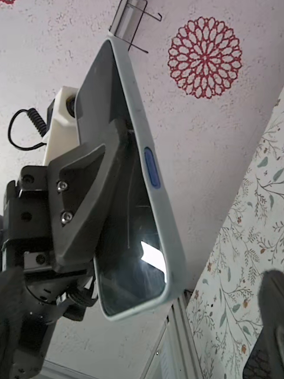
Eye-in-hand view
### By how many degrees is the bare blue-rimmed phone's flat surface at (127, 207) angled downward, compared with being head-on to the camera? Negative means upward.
0

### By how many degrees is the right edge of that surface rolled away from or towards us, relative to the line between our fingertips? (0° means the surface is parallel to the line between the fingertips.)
Towards by 55 deg

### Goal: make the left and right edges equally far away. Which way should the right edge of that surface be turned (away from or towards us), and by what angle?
Turn it away from us by 58 deg

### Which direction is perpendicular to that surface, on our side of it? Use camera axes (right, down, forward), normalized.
(-0.82, -0.03, -0.57)

